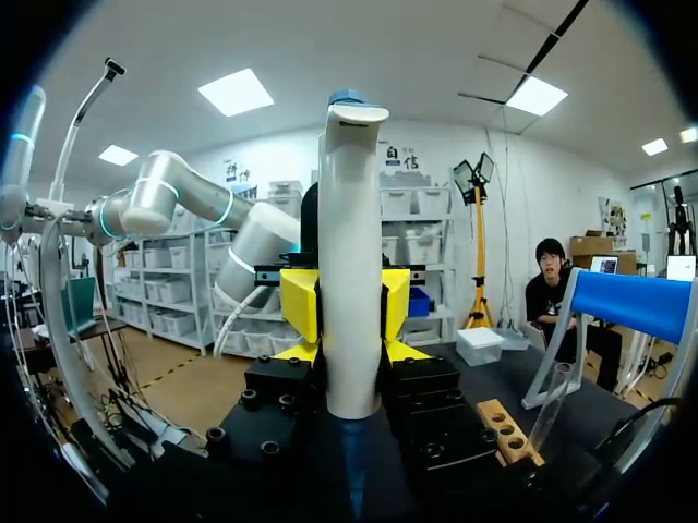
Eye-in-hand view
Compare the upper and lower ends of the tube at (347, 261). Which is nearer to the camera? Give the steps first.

Ends: upper (340, 102); lower (357, 419)
Axis, lower to upper (right, down, forward): x=-0.05, y=-0.99, z=-0.15
Result: upper

